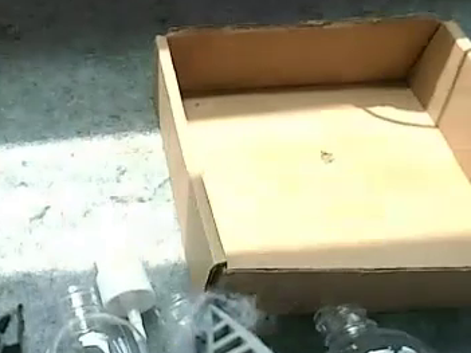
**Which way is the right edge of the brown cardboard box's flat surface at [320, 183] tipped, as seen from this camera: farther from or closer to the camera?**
Farther from the camera.

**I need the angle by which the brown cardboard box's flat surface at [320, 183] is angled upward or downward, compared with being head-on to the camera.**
43° upward.

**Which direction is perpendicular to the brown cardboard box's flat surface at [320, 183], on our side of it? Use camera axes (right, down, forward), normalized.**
x=0.19, y=-0.67, z=-0.72

